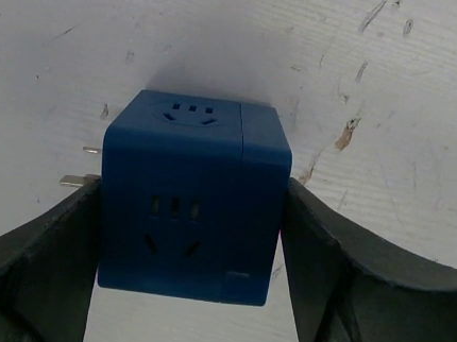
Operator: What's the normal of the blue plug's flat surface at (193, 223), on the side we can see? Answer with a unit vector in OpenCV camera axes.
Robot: [0.03, 0.35, -0.94]
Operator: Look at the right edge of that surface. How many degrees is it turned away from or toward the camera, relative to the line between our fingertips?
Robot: Toward by 1°.
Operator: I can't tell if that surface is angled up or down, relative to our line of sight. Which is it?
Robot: Down.
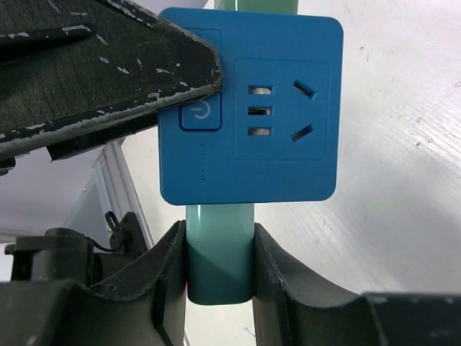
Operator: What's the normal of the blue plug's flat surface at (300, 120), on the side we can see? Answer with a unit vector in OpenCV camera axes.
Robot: [0.15, 0.09, -0.98]
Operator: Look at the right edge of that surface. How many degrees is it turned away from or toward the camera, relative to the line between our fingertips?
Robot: Away by 8°.
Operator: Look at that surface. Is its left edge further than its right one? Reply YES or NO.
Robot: NO
